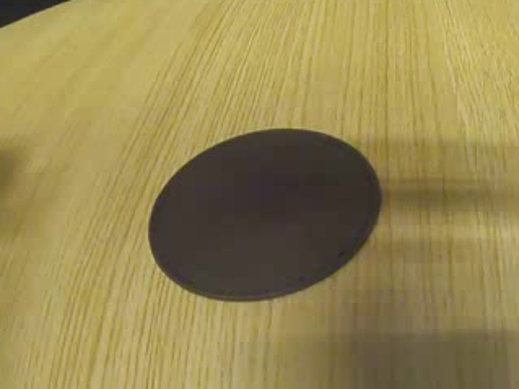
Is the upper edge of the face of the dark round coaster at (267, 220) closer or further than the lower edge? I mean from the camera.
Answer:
Further
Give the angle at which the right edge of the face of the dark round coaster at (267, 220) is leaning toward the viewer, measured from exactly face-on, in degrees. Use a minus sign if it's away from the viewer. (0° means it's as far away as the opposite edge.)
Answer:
14
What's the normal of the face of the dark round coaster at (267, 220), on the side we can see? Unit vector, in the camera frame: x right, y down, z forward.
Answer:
[-0.21, -0.64, -0.74]
